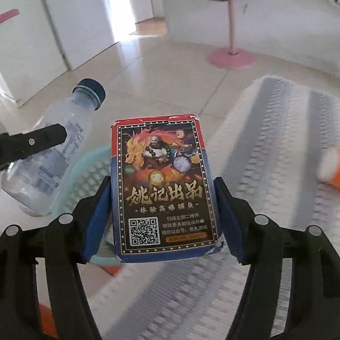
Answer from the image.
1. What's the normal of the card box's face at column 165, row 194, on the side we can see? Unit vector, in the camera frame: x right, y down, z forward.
x=0.03, y=-0.42, z=-0.91
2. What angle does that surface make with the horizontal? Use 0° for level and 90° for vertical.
14°
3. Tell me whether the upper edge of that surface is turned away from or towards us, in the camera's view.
away from us
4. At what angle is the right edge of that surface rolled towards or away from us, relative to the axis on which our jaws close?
0°
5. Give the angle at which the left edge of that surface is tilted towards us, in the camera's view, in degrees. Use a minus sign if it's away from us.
1
